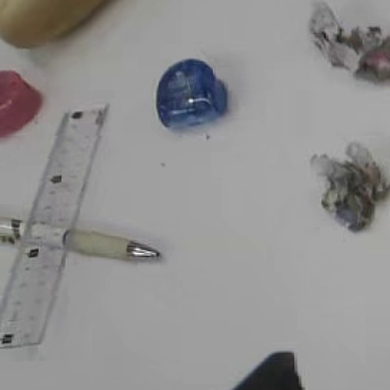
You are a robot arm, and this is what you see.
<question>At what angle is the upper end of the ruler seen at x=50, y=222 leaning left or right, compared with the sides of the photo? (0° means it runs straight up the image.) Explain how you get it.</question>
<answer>Ends: upper x=88, y=100; lower x=11, y=349
Result: 17° right</answer>
